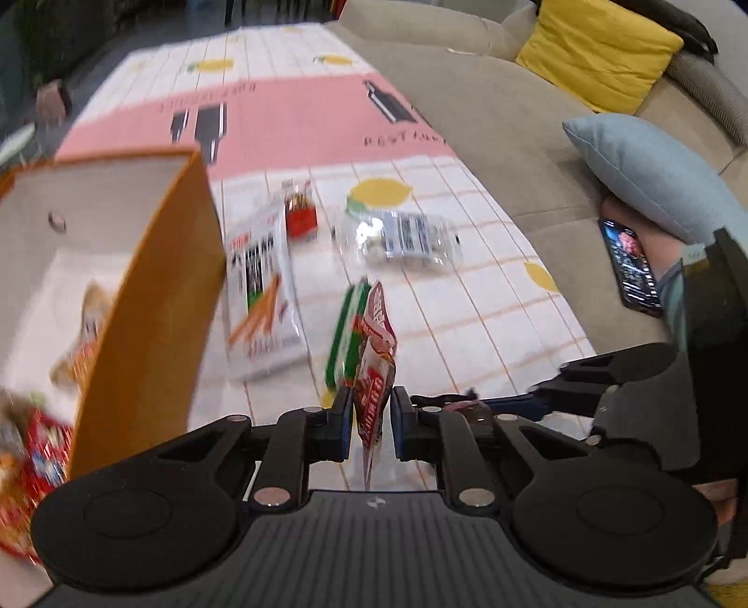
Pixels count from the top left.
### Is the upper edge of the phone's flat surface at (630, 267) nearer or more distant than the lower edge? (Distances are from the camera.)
More distant

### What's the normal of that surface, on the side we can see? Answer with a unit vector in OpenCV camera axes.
[0.04, -0.55, -0.83]

